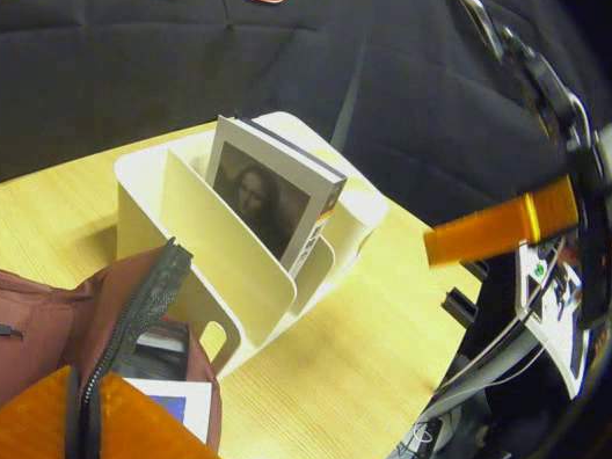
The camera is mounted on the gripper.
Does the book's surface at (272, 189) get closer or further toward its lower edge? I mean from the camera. Further
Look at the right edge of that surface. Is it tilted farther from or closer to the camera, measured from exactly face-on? Closer
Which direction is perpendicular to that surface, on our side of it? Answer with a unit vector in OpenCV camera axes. x=-0.63, y=0.25, z=-0.74
